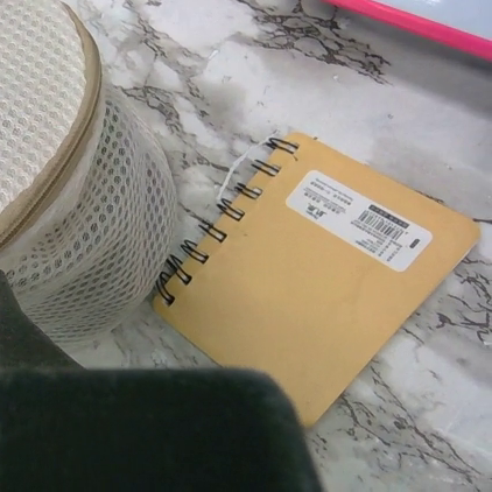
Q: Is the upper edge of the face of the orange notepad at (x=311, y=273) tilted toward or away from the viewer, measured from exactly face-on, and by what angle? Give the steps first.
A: Normal (right, down, forward): [-0.05, -0.17, -0.98]
Result: away from the viewer by 7°
